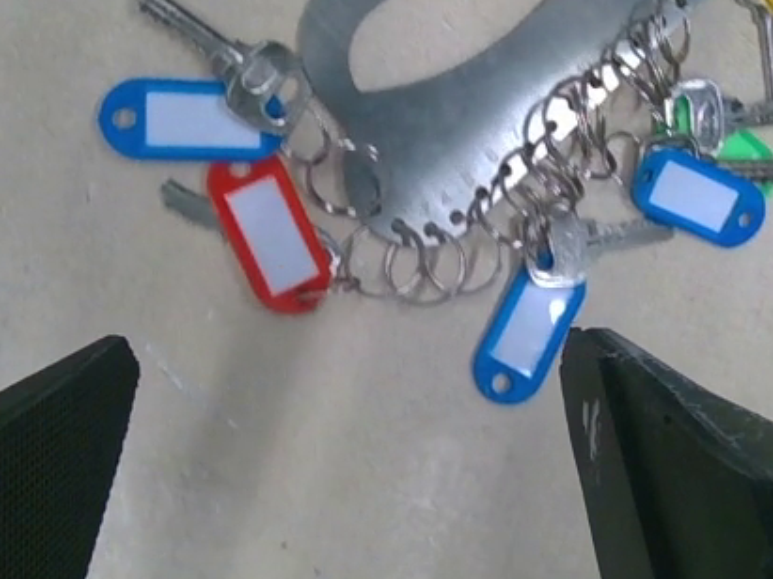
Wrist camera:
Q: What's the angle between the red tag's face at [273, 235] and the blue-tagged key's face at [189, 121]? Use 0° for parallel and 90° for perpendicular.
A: 5 deg.
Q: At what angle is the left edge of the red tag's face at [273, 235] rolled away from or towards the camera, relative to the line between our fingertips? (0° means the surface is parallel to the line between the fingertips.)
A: 13 deg towards.
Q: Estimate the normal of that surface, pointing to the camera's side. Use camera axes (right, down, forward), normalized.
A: x=0.22, y=0.05, z=-0.97
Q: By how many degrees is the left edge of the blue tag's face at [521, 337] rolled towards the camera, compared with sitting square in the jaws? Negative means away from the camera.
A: 8
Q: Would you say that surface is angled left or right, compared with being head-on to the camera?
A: Right.
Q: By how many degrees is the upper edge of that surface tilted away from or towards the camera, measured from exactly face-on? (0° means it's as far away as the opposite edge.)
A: 8 deg towards.
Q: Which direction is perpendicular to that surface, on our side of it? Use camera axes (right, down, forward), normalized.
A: x=0.13, y=0.09, z=-0.99
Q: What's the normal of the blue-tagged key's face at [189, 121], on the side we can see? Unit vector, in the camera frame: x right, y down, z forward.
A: x=0.27, y=-0.03, z=-0.96
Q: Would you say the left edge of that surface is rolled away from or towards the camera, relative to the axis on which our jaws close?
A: Towards.
